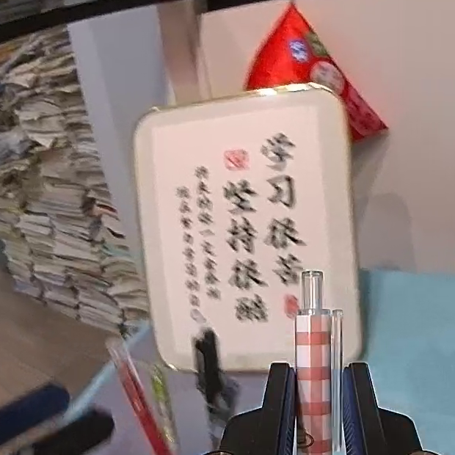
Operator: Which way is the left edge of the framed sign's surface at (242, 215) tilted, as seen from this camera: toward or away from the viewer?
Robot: Away
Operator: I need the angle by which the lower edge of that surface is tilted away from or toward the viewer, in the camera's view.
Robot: 2 degrees away
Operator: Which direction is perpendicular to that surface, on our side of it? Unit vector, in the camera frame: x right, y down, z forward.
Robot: [-0.30, 0.06, -0.95]
